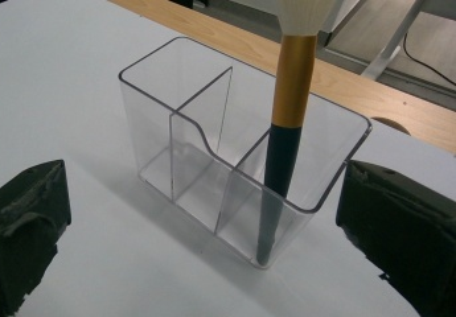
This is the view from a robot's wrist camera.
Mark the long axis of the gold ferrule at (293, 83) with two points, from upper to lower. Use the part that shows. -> (300, 36) and (286, 127)
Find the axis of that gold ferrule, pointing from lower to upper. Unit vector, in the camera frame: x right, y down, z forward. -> x=0.05, y=-0.89, z=-0.45
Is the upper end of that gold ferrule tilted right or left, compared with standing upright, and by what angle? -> Left by 13°.
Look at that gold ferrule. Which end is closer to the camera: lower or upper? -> Upper.
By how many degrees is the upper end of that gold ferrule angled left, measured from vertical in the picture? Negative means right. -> -9
